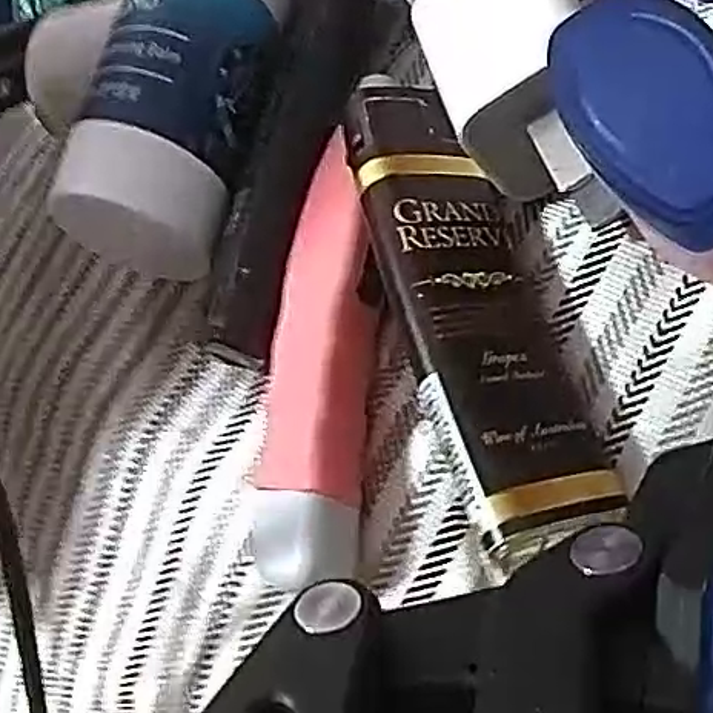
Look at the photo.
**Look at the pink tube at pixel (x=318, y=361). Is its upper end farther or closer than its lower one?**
Farther

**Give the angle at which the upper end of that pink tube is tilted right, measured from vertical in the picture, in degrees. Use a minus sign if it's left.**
5

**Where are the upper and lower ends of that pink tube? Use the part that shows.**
(x=351, y=132) and (x=310, y=593)

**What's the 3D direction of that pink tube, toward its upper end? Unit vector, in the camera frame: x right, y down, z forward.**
[0.11, -0.95, 0.30]

